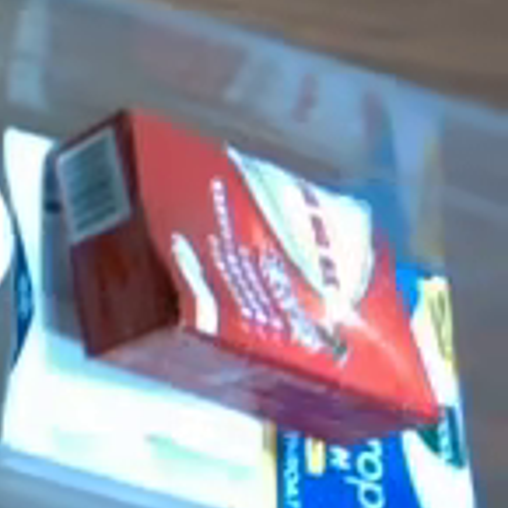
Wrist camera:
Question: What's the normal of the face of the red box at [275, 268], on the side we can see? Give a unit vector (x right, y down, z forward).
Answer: [0.76, -0.37, -0.54]

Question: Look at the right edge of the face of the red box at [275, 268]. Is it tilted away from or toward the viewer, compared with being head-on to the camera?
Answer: away from the viewer

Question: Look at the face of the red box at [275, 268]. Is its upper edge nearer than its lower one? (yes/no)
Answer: no

